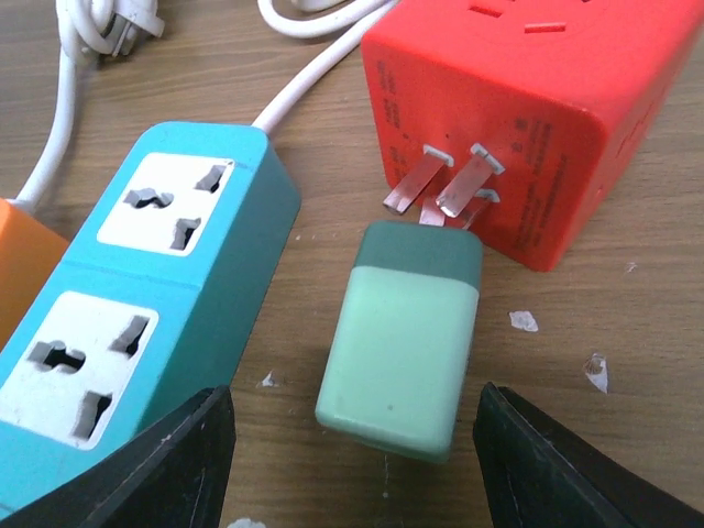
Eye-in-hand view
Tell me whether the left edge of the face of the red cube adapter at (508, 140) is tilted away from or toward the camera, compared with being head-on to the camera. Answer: away
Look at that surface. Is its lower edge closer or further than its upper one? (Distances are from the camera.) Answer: further
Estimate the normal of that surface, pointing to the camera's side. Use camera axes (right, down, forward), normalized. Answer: x=-0.64, y=0.71, z=-0.28
